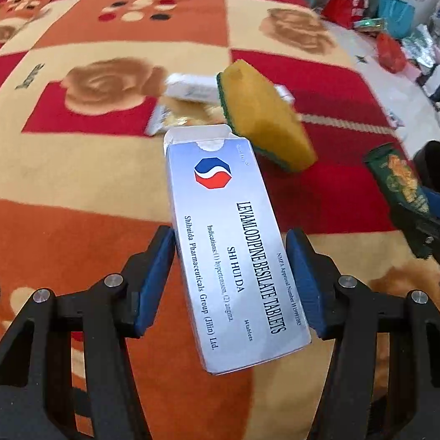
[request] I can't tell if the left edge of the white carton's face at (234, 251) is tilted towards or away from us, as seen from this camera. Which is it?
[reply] Towards us
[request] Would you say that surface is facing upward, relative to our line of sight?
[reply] Yes
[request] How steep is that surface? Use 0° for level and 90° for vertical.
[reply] 1°
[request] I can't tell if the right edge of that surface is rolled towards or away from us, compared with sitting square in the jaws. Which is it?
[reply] Away from us
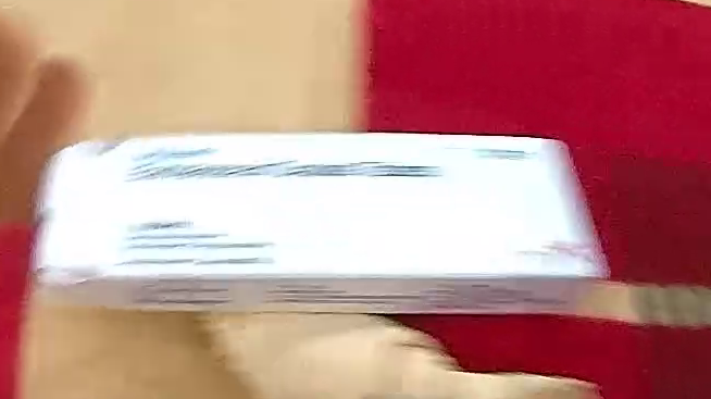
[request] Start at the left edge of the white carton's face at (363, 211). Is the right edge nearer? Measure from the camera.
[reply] No
